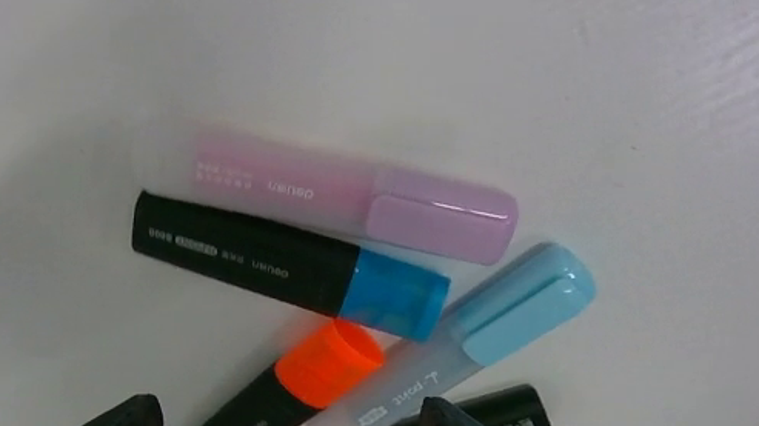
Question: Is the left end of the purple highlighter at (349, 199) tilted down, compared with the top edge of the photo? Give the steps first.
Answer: Ends: left (187, 162); right (511, 238)
Result: no

